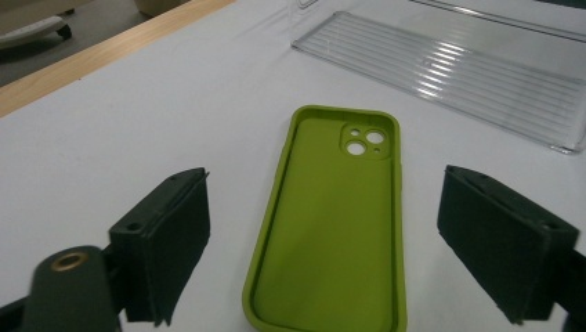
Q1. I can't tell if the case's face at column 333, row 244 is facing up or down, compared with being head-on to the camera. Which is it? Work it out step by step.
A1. Normal (right, down, forward): (-0.05, -0.63, -0.78)
Result: up

